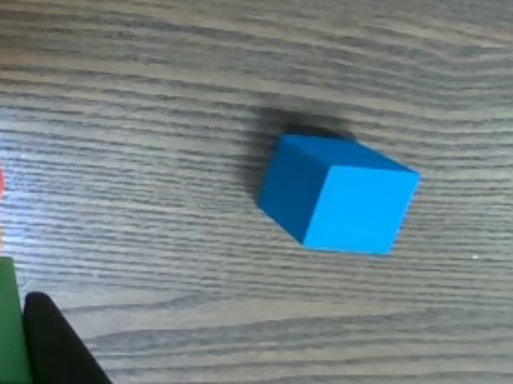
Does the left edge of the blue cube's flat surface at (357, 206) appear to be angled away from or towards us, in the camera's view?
Towards
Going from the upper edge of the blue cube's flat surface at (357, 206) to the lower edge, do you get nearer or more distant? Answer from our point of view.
More distant
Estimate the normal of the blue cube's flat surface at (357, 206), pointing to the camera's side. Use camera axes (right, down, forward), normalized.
[0.43, 0.39, -0.81]
